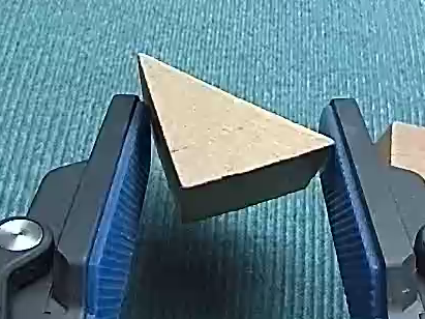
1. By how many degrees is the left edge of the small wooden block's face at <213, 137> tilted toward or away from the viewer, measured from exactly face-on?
away by 4 degrees
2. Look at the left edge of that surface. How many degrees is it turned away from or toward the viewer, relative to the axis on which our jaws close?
away by 4 degrees
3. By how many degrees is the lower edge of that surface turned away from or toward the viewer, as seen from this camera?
toward by 27 degrees
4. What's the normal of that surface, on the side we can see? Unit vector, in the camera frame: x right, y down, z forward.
[-0.07, -0.42, -0.91]
